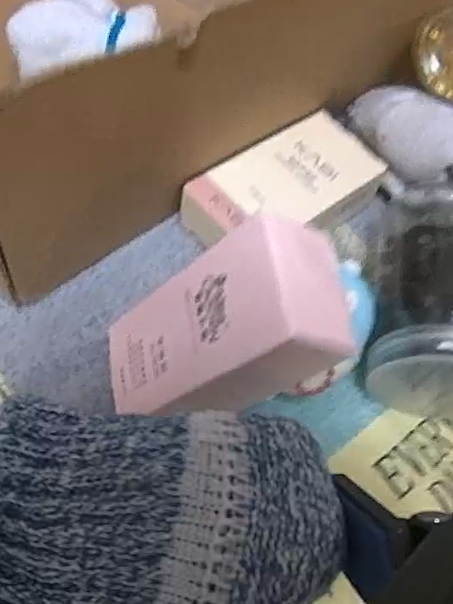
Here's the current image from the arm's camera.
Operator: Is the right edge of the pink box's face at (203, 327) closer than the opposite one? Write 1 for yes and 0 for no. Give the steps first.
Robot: Normal (right, down, forward): x=-0.73, y=-0.15, z=-0.67
Result: 1
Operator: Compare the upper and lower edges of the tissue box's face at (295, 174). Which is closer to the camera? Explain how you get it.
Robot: Normal (right, down, forward): x=0.14, y=-0.48, z=-0.87
Result: The lower edge
